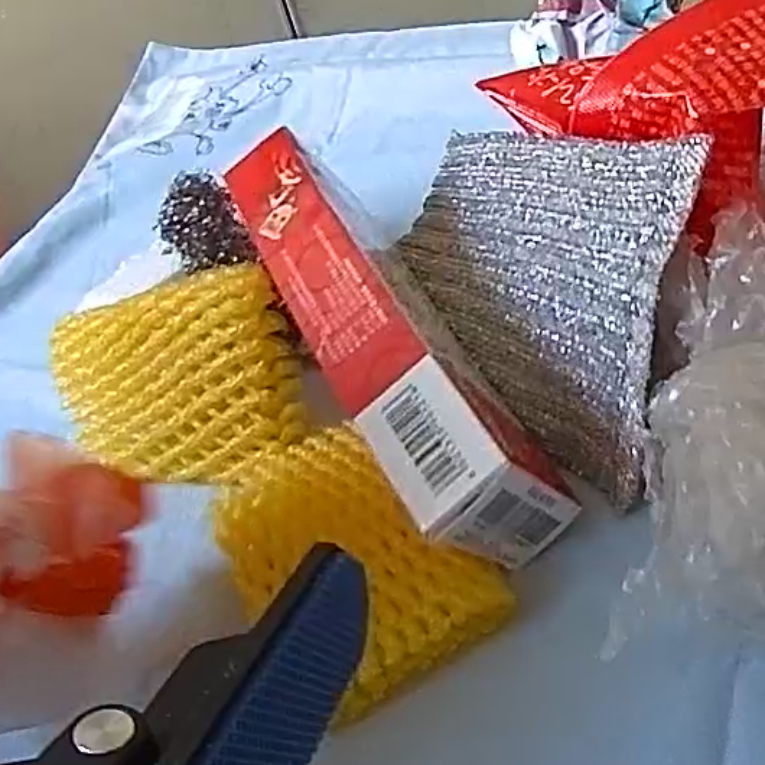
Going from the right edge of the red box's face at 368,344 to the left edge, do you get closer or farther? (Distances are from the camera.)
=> Farther.
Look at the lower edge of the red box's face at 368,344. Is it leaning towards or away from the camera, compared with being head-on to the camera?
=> Towards.
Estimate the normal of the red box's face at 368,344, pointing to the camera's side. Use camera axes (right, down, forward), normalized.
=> [-0.51, -0.38, -0.77]
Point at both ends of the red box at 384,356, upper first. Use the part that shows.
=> 251,147 and 530,558
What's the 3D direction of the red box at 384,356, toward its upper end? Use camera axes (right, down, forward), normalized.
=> [-0.45, -0.67, 0.59]
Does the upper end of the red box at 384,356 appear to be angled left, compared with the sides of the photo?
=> Yep.
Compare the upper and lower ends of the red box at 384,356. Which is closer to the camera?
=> Lower.
